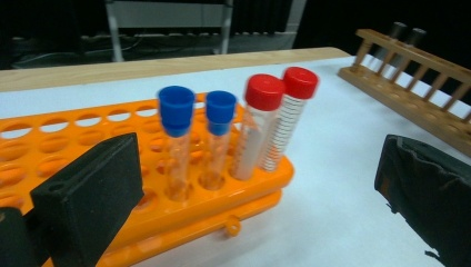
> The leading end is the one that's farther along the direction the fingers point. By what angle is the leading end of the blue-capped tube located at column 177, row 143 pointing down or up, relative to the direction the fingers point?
65° down
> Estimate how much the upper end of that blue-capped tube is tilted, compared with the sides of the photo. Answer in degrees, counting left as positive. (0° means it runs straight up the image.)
0
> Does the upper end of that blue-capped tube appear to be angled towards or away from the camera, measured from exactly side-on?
towards
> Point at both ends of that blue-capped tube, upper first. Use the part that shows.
column 177, row 86 and column 177, row 201
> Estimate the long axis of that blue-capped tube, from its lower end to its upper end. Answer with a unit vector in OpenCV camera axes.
[0.16, -0.72, -0.67]
